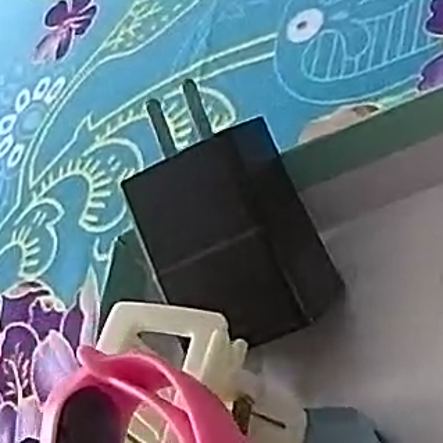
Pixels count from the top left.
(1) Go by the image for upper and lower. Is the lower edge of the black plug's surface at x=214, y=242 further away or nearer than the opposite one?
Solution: further away
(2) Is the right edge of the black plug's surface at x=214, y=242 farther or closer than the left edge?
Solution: closer
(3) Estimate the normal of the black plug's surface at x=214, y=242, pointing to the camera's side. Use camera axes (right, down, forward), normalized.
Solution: x=-0.46, y=0.18, z=-0.87
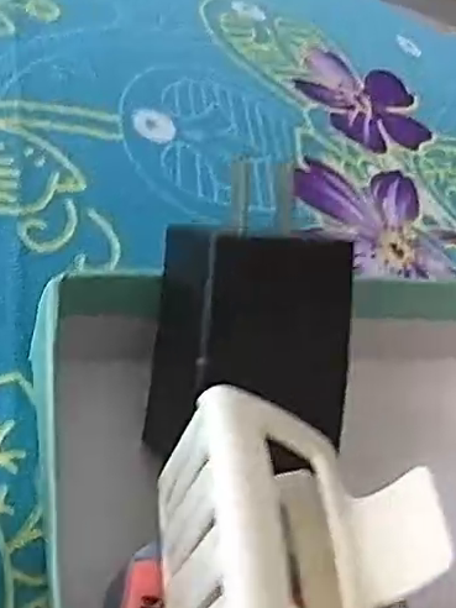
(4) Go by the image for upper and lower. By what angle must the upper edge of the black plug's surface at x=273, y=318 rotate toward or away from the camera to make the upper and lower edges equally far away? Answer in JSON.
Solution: {"turn": "away", "degrees": 8}
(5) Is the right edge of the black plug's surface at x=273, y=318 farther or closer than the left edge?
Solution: farther
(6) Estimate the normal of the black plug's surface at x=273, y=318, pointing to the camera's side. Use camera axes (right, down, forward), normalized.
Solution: x=0.44, y=0.10, z=-0.89
